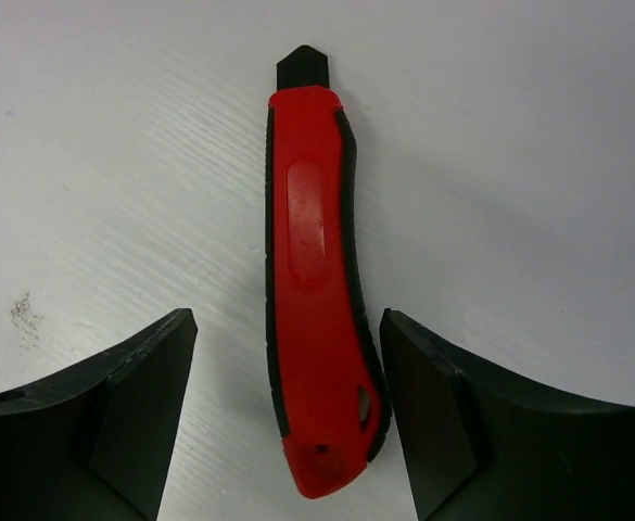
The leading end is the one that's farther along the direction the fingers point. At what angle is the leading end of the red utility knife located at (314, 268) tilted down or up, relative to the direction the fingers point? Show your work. Ends: upper (300, 46); lower (329, 497)
Axis, lower to upper (right, down, forward): x=-0.06, y=-0.99, z=0.11
Fingers: x=-0.04, y=-0.76, z=0.65
Result: Up by 34 deg.
